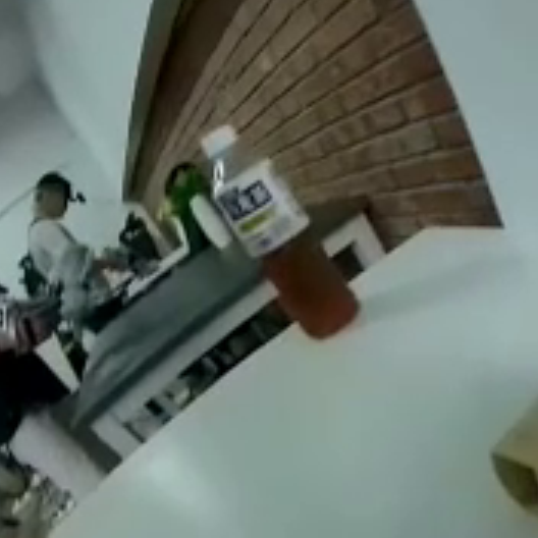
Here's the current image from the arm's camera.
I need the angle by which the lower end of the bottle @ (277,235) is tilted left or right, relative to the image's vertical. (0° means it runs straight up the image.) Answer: Right by 33 degrees.
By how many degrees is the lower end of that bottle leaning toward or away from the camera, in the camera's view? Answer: Away from the camera by 7 degrees.
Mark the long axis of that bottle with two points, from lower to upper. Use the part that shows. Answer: (340,330) and (212,132)
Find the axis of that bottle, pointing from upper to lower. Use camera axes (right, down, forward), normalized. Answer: [0.56, 0.82, 0.16]
